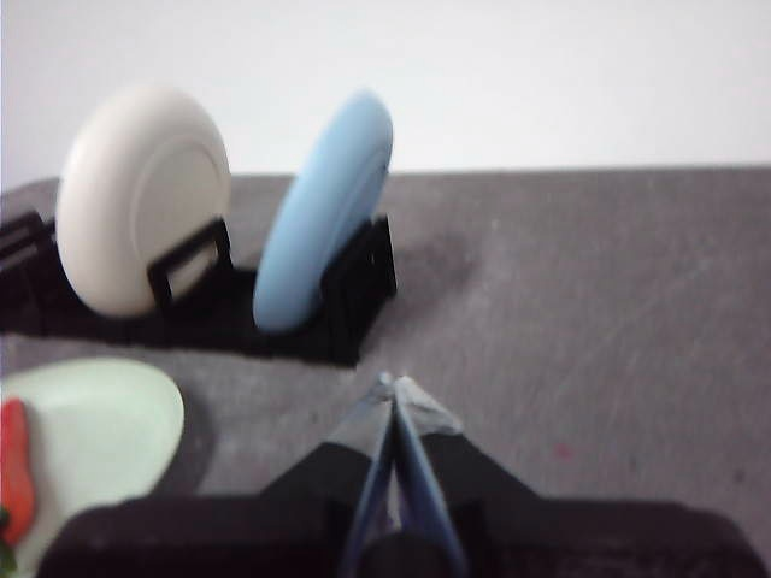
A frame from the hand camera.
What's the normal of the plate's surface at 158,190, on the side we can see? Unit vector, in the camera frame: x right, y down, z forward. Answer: x=0.94, y=0.29, z=-0.16
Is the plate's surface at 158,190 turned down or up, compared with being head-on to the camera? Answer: Down.
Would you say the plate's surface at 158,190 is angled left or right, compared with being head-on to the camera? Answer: Right.
